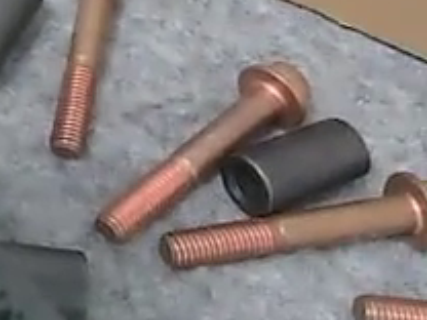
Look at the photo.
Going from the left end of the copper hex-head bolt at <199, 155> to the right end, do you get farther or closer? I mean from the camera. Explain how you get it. Ends: right <299, 71>; left <104, 236>
Axis, left to right (right, down, forward): (0.64, -0.60, 0.49)
Result: Farther.
